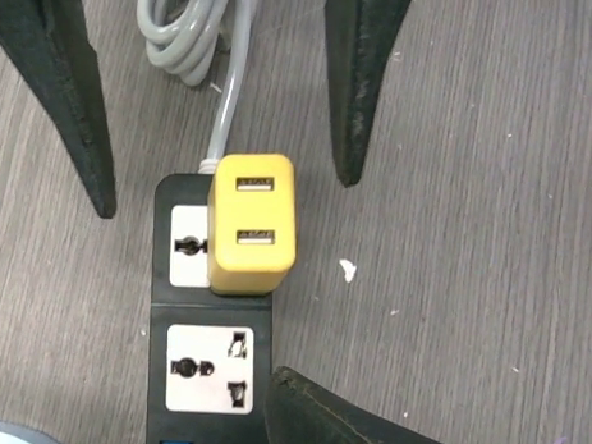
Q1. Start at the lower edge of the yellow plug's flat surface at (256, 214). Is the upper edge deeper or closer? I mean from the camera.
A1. deeper

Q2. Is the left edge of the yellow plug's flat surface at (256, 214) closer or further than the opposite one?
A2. closer

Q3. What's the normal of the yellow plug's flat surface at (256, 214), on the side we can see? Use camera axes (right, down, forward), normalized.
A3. [0.21, -0.30, -0.93]

